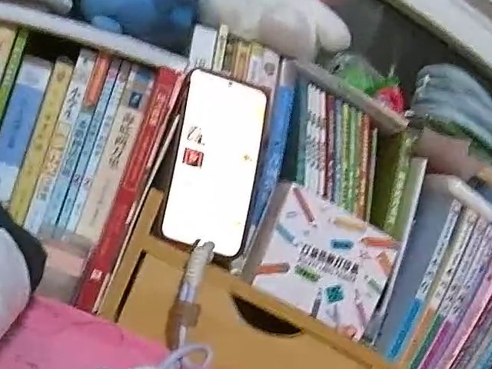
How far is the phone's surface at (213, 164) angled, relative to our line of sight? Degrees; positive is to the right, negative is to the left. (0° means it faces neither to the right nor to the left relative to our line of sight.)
15
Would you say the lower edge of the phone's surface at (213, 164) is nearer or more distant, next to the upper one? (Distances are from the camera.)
nearer
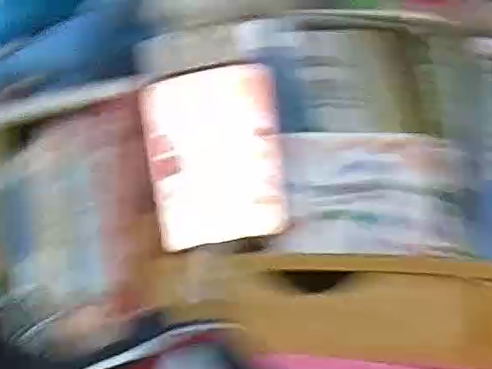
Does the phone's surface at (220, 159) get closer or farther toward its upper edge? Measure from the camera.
farther
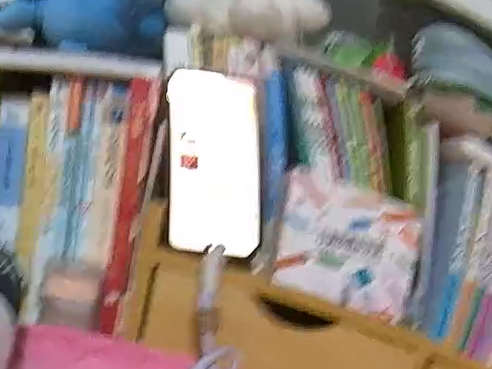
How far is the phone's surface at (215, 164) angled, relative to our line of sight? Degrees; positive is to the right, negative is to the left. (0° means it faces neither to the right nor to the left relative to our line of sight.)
10
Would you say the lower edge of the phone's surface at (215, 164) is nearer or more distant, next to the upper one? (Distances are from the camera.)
nearer
